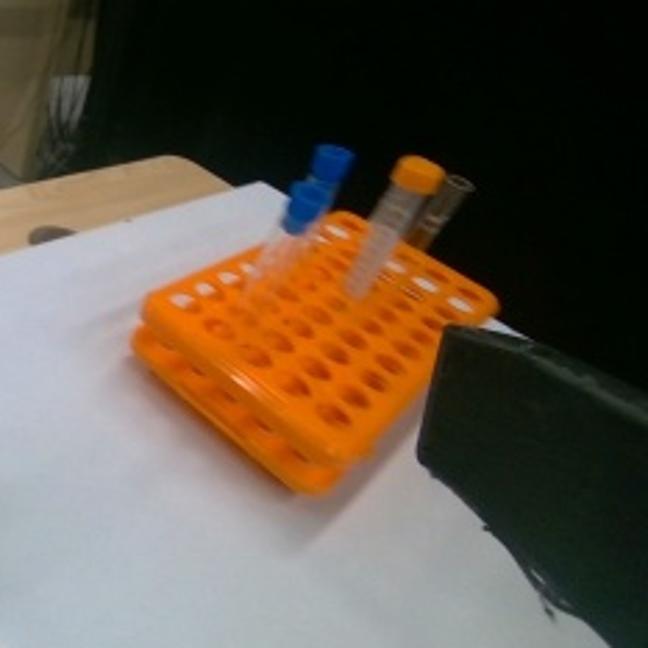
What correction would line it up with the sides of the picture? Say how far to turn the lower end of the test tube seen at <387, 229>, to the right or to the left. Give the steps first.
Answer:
Ends: lower <350, 295>; upper <426, 158>
Result: turn it to the right by 29 degrees
